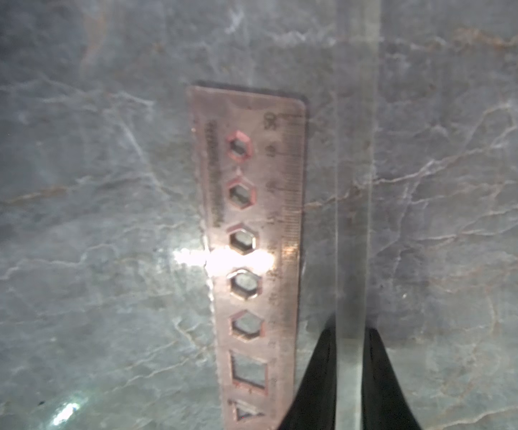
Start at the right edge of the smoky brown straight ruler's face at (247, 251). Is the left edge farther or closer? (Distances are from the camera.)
Farther.

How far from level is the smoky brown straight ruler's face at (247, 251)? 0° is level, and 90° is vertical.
1 deg.

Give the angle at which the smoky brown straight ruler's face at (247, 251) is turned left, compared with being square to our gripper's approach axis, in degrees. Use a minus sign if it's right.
-4

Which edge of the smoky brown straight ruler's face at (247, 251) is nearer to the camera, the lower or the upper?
Upper.

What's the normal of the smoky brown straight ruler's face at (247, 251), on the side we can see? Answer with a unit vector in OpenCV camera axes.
x=-0.26, y=0.38, z=-0.89

